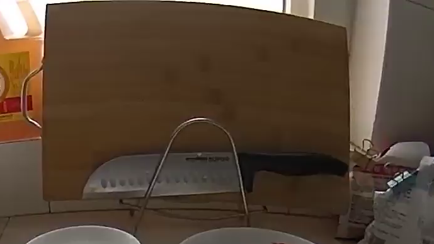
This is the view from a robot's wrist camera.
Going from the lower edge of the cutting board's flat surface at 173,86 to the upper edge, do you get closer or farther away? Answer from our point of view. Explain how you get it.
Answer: Normal (right, down, forward): [0.18, -0.19, -0.97]
Result: Farther away
